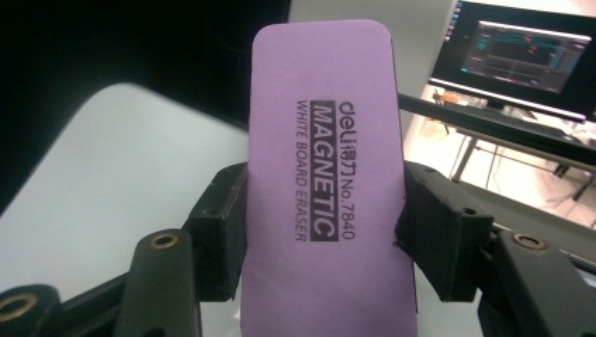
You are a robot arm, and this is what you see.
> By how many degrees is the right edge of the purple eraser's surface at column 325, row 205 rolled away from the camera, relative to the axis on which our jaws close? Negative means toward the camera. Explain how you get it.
Normal (right, down, forward): [-0.04, -0.12, -0.99]
Line between the fingertips: [1.00, 0.01, 0.01]
Result: -3
